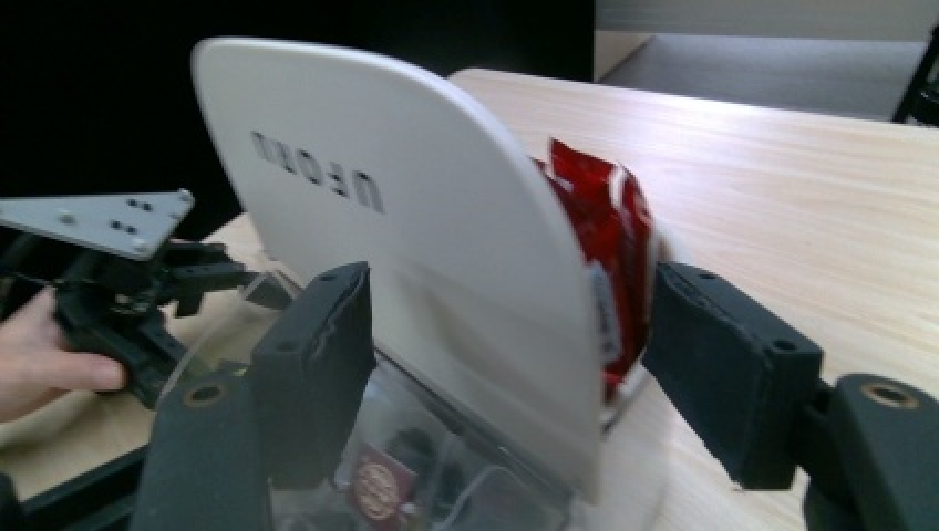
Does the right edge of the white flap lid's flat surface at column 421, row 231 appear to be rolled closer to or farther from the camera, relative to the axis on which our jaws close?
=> closer to the camera
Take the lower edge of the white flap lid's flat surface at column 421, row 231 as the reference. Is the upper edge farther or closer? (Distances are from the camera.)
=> closer
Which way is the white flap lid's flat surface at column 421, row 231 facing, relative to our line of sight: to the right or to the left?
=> to the left
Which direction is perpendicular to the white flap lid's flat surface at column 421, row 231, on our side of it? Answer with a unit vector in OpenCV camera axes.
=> [-0.68, 0.49, -0.54]
